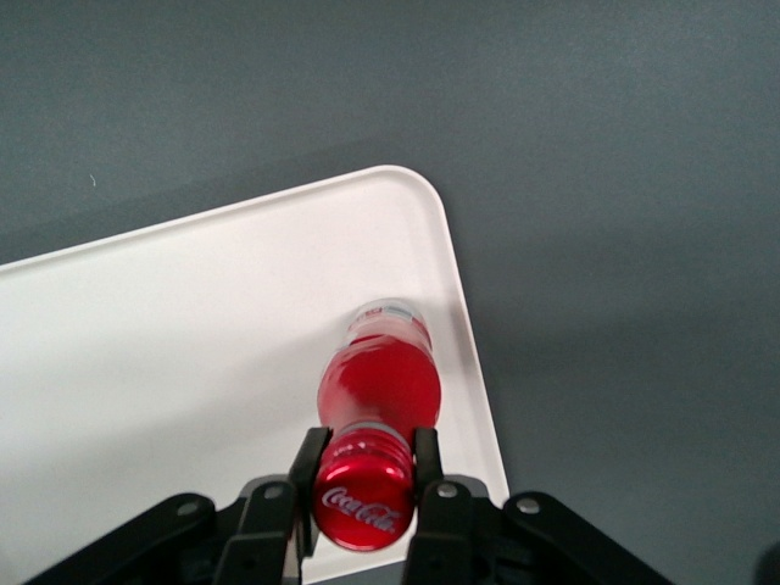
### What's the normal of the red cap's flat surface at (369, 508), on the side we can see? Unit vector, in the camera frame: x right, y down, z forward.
(0.01, 0.18, -0.98)

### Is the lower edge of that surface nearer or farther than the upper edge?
farther

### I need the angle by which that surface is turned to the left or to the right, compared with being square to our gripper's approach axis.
1° to the right

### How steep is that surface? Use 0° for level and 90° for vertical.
2°

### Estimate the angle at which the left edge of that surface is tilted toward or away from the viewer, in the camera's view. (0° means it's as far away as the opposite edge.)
2° away from the viewer

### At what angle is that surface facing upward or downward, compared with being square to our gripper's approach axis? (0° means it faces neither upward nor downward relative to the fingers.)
3° downward

